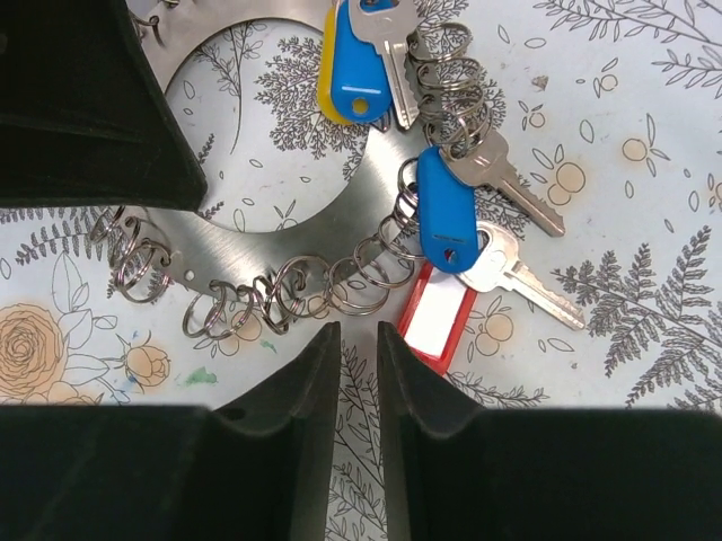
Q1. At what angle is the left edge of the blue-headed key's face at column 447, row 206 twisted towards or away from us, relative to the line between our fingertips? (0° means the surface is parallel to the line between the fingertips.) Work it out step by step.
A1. Normal (right, down, forward): (0.03, -0.26, -0.96)
Line between the fingertips: (1.00, 0.00, -0.01)
Result: Towards by 2 deg.

